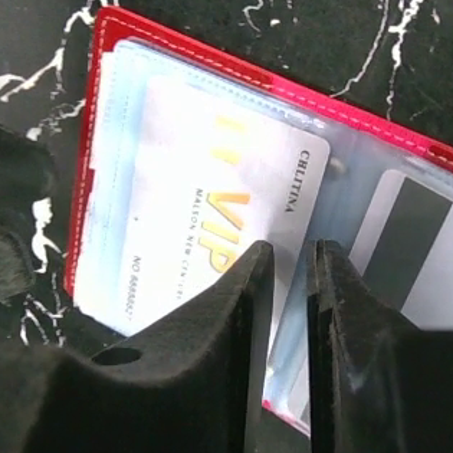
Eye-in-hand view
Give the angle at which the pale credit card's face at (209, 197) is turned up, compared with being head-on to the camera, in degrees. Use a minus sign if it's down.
-18
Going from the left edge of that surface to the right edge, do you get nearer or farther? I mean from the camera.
Nearer
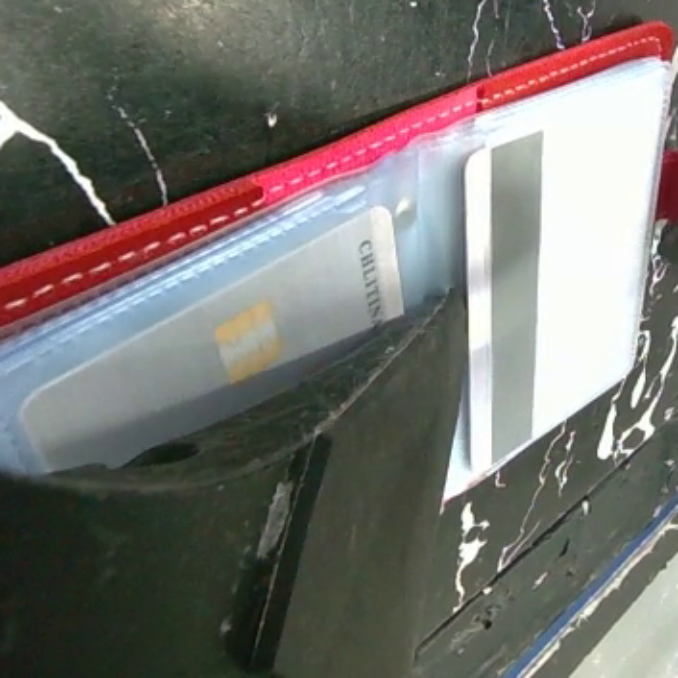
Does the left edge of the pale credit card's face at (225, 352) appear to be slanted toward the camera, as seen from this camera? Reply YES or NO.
YES
